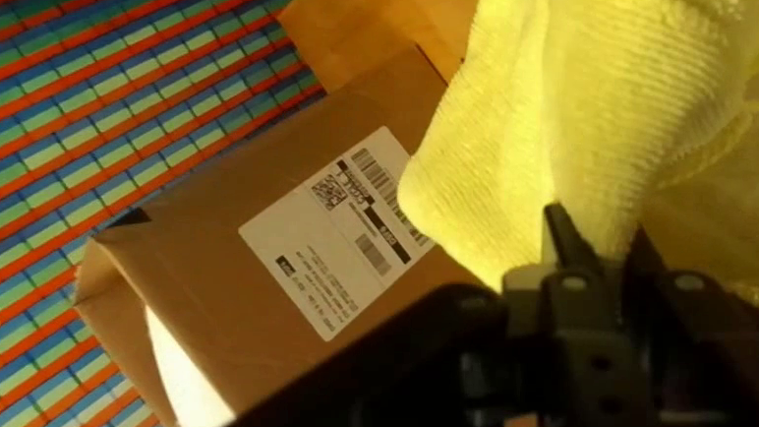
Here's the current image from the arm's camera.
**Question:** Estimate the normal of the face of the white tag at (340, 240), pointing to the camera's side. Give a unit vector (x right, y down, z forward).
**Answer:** (0.42, -0.26, -0.87)

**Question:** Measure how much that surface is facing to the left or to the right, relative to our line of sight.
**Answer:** 23 degrees right.

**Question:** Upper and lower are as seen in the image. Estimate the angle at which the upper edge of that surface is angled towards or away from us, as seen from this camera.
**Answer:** 14 degrees away.

